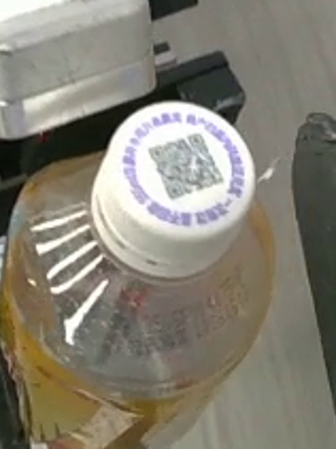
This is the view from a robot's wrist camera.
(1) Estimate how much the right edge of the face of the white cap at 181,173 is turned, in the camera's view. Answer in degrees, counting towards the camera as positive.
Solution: -7
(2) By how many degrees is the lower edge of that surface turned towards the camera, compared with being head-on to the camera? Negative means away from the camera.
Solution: 25
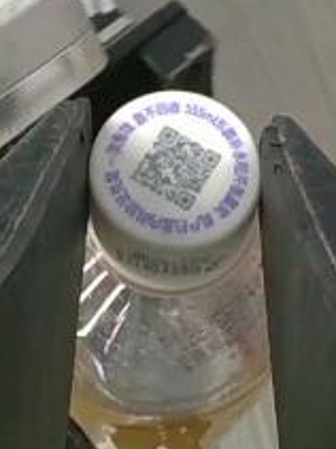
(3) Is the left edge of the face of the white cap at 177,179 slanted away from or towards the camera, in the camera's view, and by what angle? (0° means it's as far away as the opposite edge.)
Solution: towards the camera by 1 degree
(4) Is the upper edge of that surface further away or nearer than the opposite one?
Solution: further away
